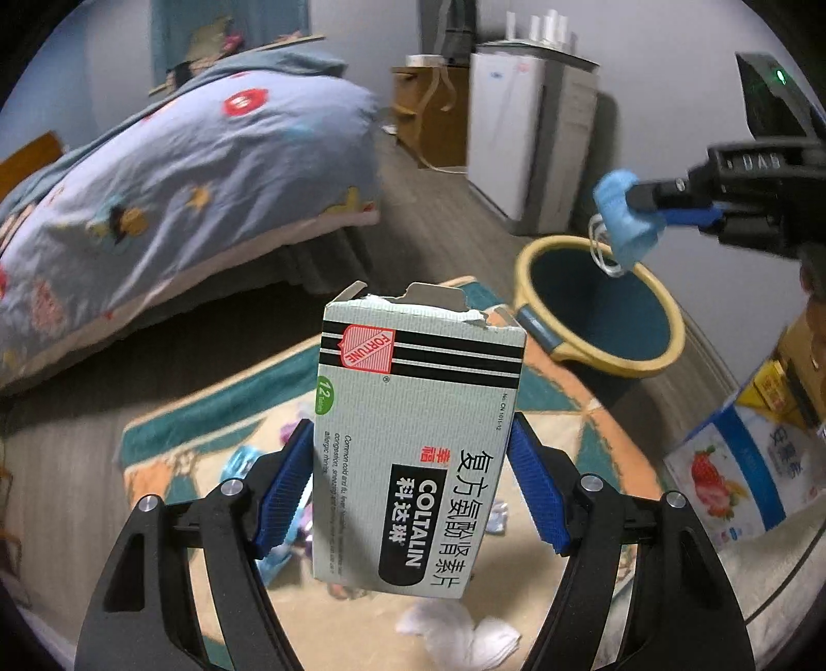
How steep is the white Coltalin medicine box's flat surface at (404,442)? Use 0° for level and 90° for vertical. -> 37 degrees.
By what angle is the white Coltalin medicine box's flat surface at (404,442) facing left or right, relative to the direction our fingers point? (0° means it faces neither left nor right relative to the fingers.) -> 1 degree left.
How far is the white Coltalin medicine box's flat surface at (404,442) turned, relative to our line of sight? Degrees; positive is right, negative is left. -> -1
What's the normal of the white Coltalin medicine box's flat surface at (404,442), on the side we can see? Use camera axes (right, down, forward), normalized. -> (0.00, -0.04, -1.00)
